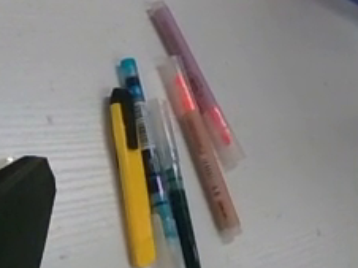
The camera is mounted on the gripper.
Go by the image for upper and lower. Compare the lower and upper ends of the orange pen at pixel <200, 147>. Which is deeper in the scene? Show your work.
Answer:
Ends: upper <166, 59>; lower <235, 237>
Axis, lower to upper (right, down, forward): [-0.34, -0.90, 0.27]
Result: Upper
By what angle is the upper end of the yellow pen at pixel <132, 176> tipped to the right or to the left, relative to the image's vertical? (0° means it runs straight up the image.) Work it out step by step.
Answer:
Ends: upper <119, 87>; lower <146, 267>
Result: 8° left
